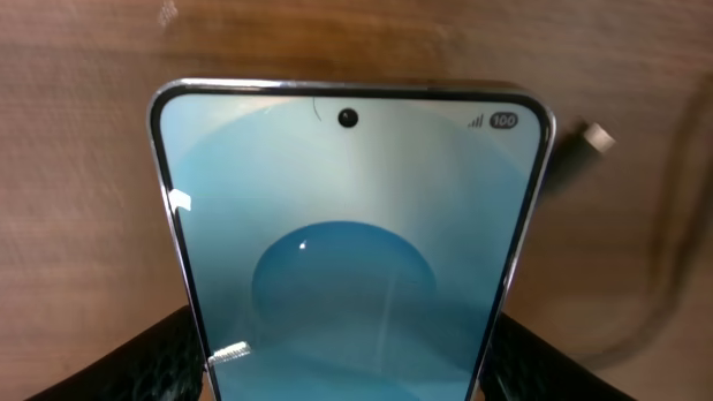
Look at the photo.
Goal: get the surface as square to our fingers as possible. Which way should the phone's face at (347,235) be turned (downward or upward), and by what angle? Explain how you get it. Normal (right, down, forward): [0.01, 0.47, -0.88]
Fingers: [-0.02, -0.45, 0.89]
Result: turn it 1 deg upward
